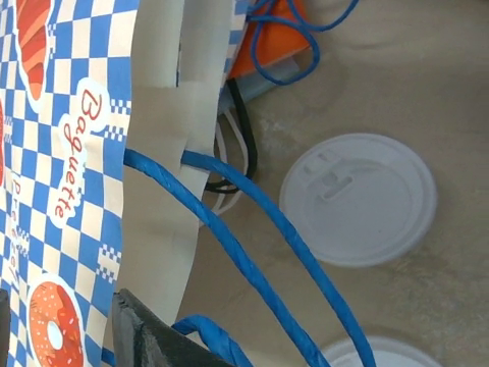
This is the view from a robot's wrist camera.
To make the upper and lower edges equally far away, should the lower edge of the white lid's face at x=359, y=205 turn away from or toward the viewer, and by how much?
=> turn it away from the viewer by 3 deg
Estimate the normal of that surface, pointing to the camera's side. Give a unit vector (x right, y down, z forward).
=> x=-0.30, y=-0.09, z=-0.95
